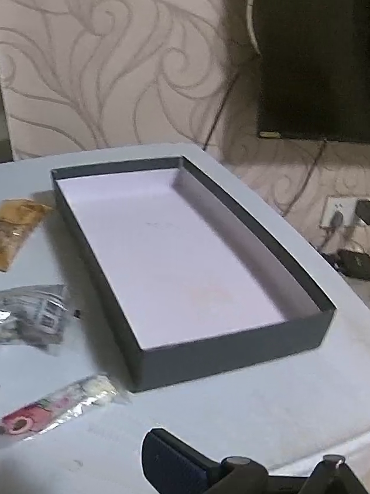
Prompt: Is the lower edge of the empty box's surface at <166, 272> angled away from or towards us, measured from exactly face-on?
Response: towards

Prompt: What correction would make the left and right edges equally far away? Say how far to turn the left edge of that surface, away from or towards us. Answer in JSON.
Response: {"turn": "away", "degrees": 9}

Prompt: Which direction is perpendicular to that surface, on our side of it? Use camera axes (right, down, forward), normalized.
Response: x=0.11, y=-0.82, z=-0.56

